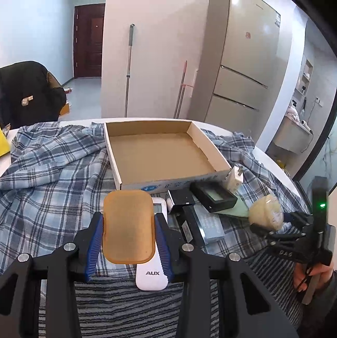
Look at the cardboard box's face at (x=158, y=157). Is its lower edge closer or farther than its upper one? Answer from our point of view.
closer
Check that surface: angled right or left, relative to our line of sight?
right
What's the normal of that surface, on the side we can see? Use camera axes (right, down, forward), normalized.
x=0.27, y=-0.67, z=-0.68
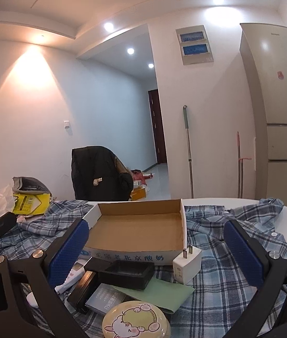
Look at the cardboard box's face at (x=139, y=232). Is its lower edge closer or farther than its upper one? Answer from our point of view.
closer
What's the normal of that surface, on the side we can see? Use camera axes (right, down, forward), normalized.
x=-0.15, y=-0.95, z=-0.26
